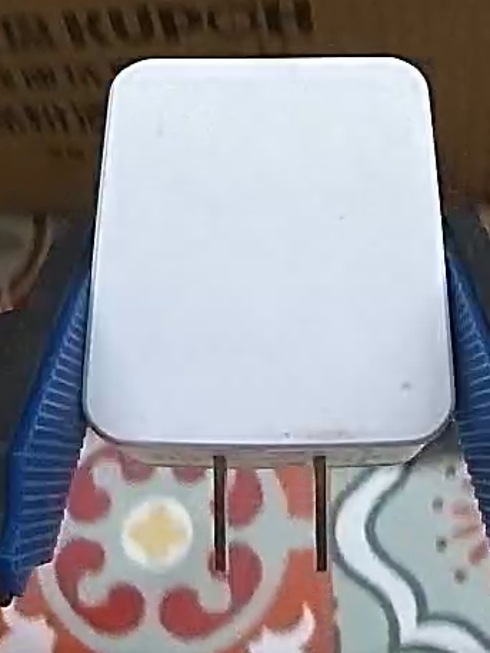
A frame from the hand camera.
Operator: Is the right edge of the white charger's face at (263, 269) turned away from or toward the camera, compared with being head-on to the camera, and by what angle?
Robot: 2 degrees toward
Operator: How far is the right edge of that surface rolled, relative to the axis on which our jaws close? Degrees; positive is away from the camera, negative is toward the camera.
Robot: -2
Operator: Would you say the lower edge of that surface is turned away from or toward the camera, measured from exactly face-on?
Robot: toward
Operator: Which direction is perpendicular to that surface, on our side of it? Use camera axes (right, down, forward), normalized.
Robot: x=-0.05, y=-0.23, z=-0.97
